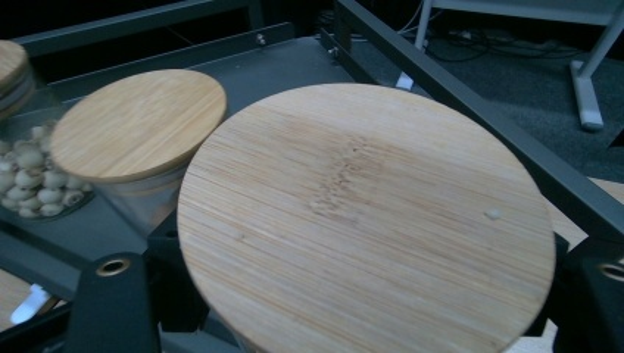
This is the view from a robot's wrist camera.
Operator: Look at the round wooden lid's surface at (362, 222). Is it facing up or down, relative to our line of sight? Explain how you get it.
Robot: Normal (right, down, forward): [-0.01, -0.62, -0.79]
Result: up
